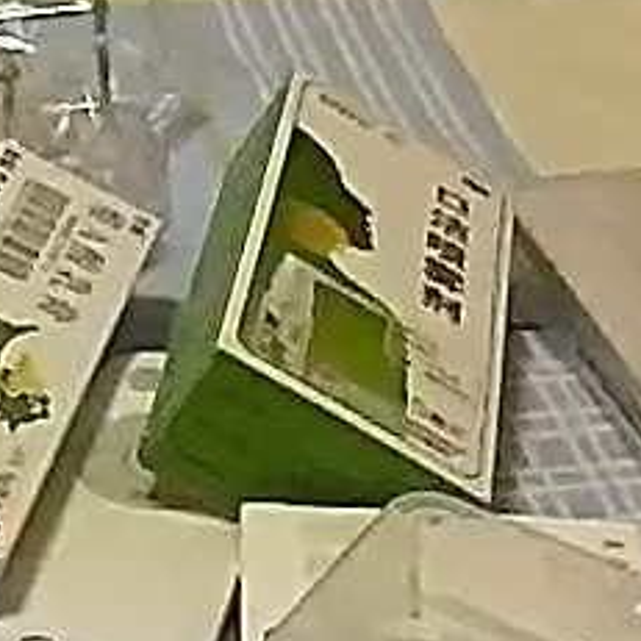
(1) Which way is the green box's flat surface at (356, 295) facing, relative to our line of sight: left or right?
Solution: right
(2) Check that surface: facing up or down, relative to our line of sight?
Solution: up
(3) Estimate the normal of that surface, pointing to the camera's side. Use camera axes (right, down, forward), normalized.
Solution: [0.50, -0.70, -0.51]
